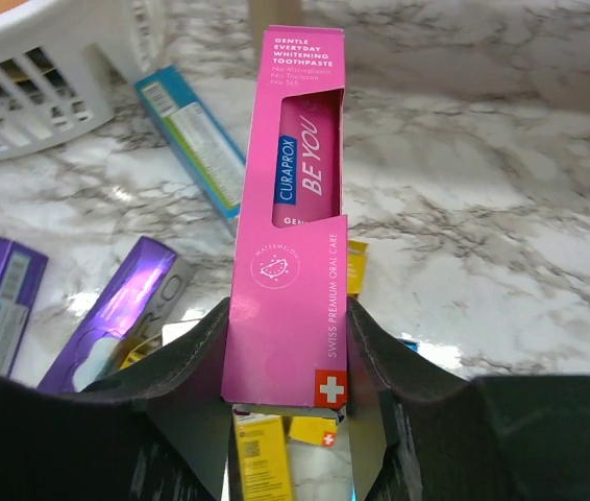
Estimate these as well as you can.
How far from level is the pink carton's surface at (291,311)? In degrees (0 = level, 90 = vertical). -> 4 degrees
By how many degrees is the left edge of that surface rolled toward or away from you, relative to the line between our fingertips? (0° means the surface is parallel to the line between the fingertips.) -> 0 degrees
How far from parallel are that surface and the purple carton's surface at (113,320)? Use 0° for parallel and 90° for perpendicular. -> 5 degrees
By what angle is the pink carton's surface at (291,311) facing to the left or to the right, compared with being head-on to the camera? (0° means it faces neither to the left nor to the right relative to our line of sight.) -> 2 degrees to the left
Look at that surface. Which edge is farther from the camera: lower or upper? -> the upper edge
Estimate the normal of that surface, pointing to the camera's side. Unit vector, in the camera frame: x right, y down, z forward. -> [-0.03, -0.39, -0.92]
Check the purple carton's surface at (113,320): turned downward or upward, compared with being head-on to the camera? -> upward
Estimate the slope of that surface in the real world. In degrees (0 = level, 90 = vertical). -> 1 degree
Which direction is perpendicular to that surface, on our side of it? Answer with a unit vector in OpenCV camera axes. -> [-0.02, -0.32, -0.95]
